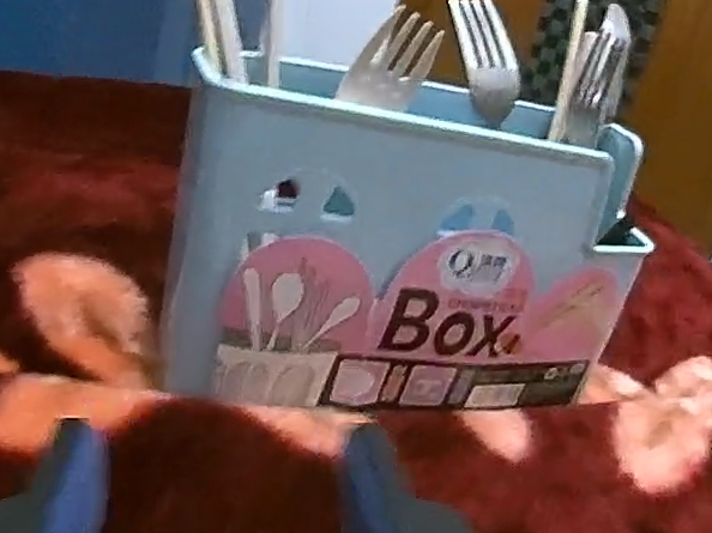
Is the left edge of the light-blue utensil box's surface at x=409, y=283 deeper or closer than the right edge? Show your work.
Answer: Normal (right, down, forward): (0.24, 0.45, -0.86)
Result: Closer.
